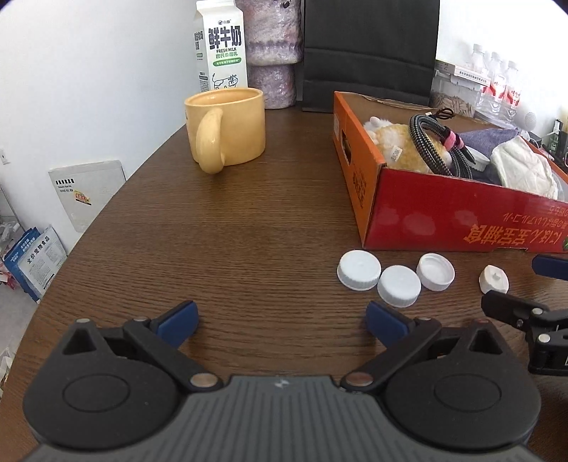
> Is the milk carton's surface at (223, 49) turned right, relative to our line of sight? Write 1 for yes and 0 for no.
1
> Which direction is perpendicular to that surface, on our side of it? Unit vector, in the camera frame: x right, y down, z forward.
(0.53, 0.54, -0.65)
